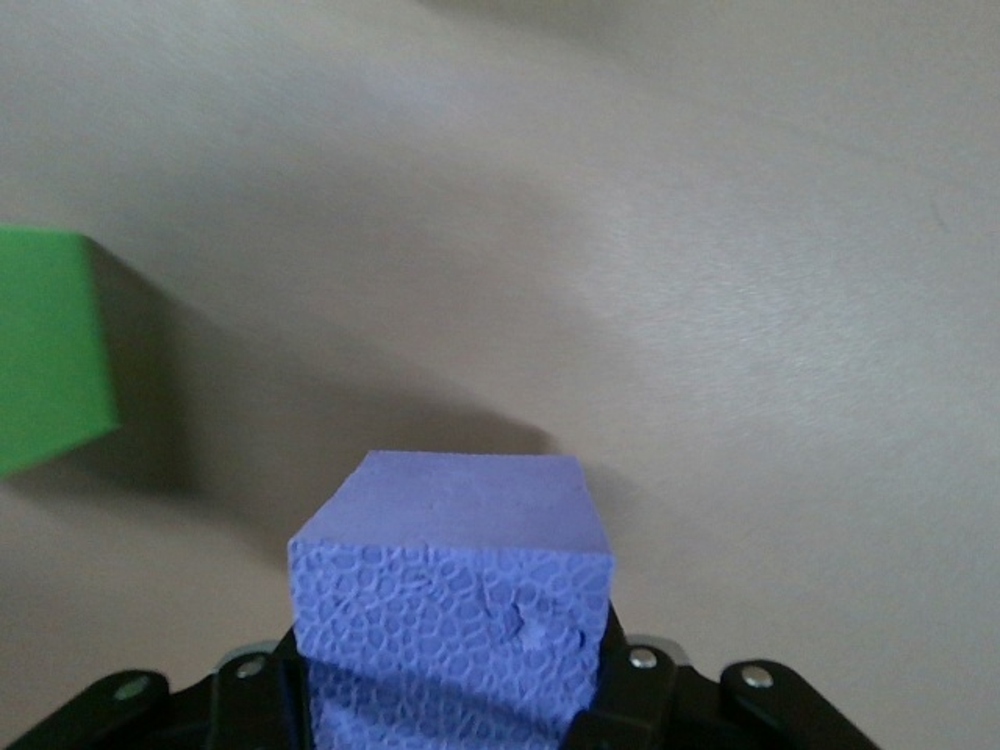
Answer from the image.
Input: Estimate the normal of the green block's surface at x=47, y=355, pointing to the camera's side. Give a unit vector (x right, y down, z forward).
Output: (1.00, -0.01, -0.06)
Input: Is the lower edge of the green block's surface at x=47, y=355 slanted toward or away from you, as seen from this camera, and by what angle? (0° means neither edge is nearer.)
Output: Toward by 2°.
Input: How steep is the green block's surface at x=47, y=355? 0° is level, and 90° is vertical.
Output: 89°.
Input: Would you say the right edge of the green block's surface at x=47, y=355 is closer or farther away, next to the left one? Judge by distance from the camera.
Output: Farther away.
